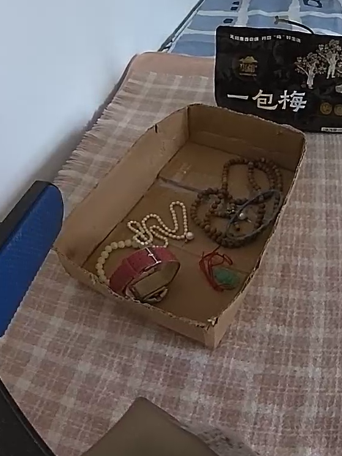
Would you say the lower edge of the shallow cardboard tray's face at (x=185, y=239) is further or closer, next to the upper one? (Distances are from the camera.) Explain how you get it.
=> Normal (right, down, forward): [-0.11, -0.60, -0.79]
Result: closer
